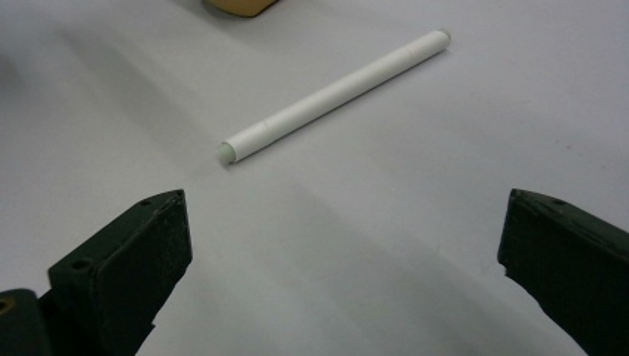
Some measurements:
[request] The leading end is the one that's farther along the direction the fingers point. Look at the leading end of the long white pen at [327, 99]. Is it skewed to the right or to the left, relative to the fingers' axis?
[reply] To the right.
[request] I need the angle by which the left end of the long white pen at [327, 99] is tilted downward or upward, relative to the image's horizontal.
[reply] 29° downward.
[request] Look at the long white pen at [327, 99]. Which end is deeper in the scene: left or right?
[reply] The right end.
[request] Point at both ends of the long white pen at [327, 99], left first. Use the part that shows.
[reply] [219, 158] and [448, 33]
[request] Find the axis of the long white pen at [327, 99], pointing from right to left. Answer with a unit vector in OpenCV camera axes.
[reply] (-0.85, 0.50, -0.15)
